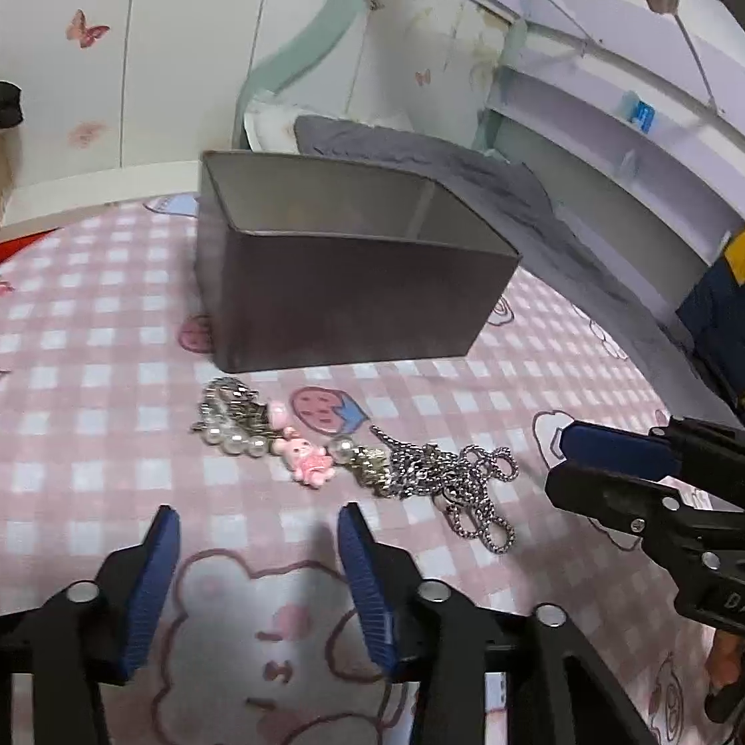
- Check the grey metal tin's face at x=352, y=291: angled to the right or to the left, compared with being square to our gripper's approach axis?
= right
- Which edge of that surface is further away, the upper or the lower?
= lower
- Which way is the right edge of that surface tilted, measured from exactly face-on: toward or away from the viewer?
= away
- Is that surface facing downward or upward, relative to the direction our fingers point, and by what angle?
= 39 degrees down
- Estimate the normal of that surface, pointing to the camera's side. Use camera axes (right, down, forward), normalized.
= (0.39, 0.74, -0.56)
